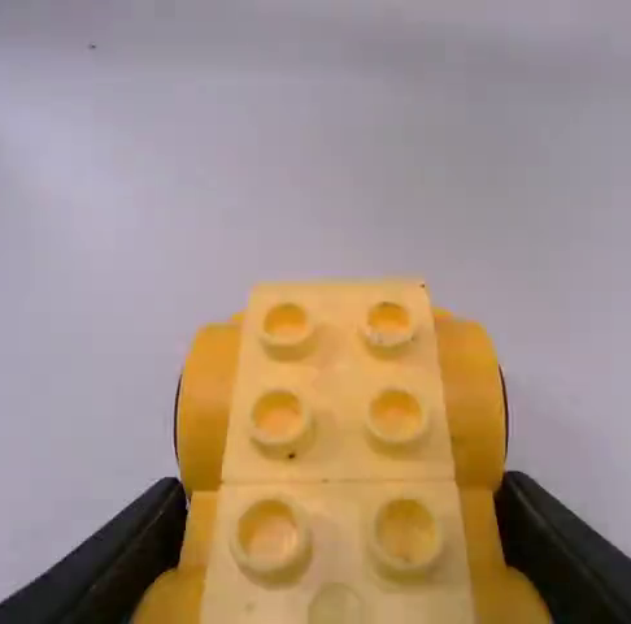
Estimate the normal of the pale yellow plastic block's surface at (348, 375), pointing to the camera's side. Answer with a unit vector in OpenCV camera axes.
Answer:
x=-0.06, y=-0.50, z=-0.86
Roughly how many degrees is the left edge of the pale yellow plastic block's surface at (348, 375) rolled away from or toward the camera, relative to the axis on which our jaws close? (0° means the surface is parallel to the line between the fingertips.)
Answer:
0°
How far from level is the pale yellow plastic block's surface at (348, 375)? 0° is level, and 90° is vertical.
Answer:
10°
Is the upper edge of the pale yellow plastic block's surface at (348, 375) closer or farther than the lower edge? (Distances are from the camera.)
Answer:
farther
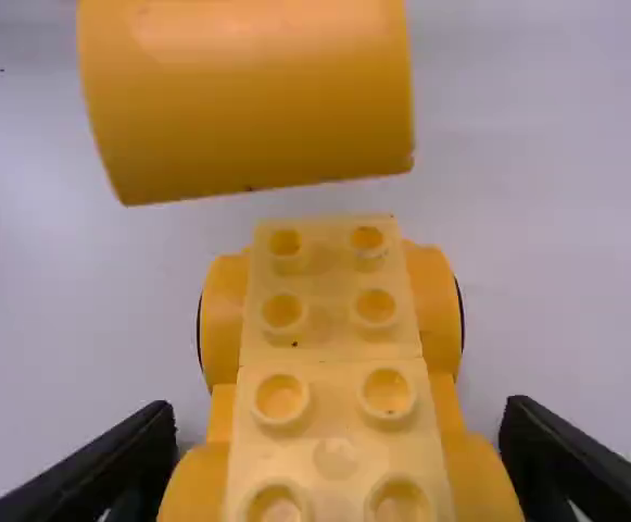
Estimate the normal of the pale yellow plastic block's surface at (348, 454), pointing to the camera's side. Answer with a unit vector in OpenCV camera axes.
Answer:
x=-0.06, y=-0.73, z=-0.68
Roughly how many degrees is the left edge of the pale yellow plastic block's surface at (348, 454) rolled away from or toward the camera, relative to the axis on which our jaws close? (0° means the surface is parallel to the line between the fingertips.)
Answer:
away from the camera by 1°
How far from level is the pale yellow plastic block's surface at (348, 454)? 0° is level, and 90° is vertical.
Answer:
5°
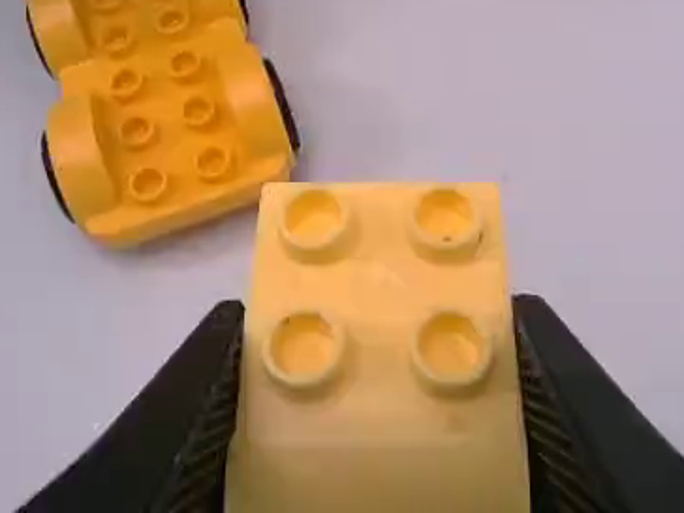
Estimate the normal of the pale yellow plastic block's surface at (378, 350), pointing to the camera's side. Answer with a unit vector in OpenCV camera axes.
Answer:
x=-0.02, y=-0.42, z=-0.91
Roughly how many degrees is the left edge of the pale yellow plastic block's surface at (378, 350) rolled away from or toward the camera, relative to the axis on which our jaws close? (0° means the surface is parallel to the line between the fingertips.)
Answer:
toward the camera by 2°
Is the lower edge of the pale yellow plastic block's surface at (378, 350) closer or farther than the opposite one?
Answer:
closer
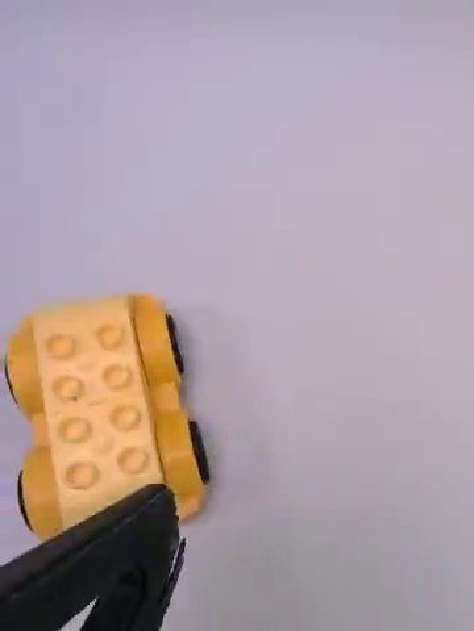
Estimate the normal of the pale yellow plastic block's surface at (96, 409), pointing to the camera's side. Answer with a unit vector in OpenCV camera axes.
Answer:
x=-0.01, y=-0.29, z=-0.96
